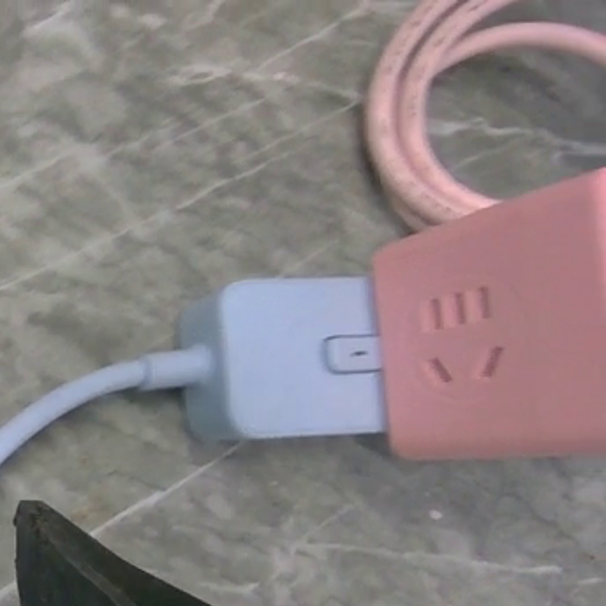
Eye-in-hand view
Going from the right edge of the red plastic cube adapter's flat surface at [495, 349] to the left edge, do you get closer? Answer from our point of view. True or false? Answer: false
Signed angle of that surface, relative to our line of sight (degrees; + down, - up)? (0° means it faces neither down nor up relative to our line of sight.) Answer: 0
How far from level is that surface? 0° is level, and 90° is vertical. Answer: 89°
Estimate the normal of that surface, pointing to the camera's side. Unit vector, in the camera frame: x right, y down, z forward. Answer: [-0.78, -0.01, -0.63]
